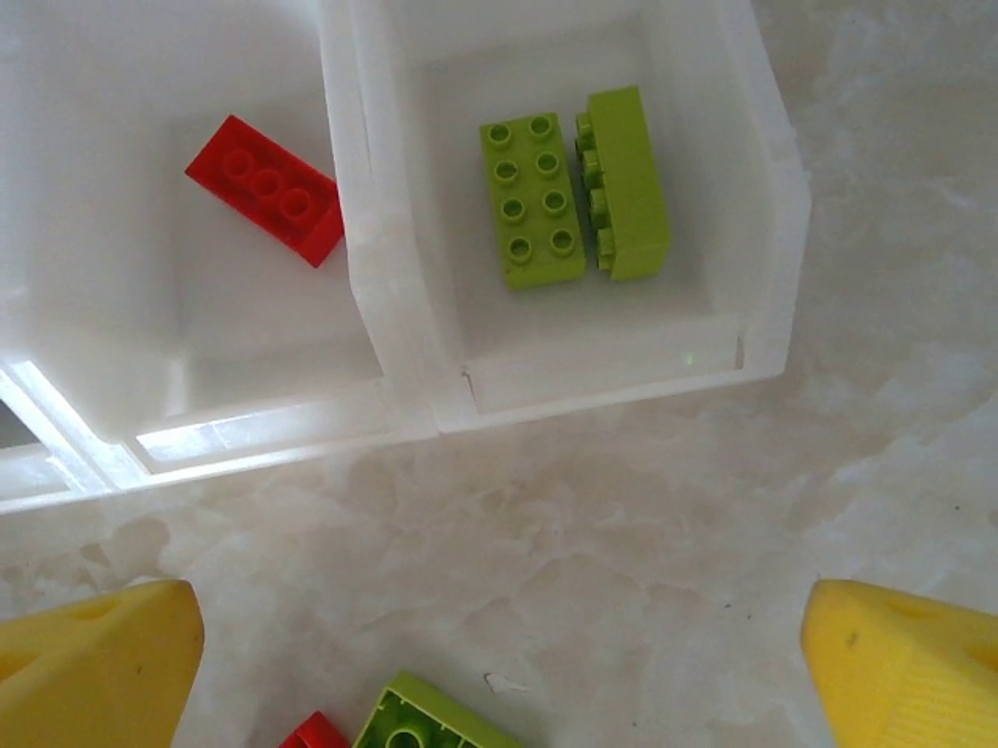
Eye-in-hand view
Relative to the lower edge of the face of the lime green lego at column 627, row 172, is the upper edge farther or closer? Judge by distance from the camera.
Farther
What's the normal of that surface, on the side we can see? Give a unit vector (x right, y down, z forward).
(-0.12, -0.18, -0.98)
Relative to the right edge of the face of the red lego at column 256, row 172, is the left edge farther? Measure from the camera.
Yes
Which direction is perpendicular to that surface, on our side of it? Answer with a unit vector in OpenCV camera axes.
(-0.10, -0.09, -0.99)
